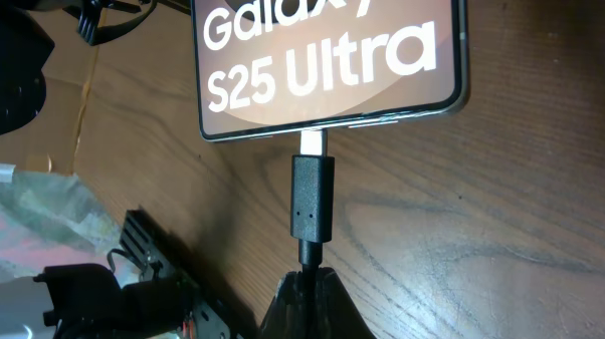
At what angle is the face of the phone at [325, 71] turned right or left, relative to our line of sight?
26 deg left
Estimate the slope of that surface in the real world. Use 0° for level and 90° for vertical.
13 deg
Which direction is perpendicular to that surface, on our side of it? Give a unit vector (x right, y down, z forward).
(-0.49, 0.06, -0.87)
